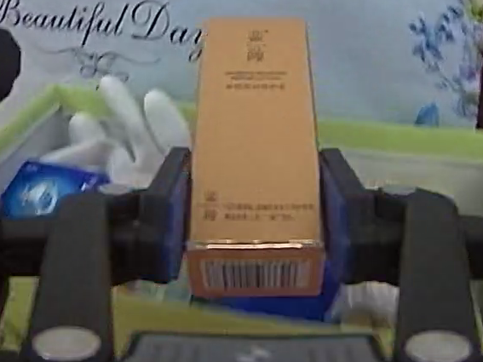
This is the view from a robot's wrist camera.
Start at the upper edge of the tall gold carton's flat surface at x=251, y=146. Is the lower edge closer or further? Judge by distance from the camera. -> Closer
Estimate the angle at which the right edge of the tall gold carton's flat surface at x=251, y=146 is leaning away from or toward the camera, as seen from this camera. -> Toward by 2°
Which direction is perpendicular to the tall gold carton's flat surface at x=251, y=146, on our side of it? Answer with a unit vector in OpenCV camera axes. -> x=-0.04, y=-0.58, z=-0.81
